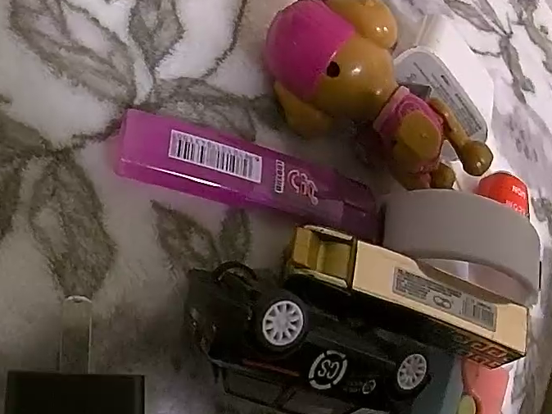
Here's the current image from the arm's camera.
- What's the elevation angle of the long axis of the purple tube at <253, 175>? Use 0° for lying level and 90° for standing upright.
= 0 degrees
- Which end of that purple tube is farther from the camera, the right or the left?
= The right end
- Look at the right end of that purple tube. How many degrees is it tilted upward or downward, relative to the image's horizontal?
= 16 degrees downward
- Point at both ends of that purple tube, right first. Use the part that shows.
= <384, 218> and <118, 142>
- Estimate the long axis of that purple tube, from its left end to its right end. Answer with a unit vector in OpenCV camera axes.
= x=0.87, y=0.22, z=0.43
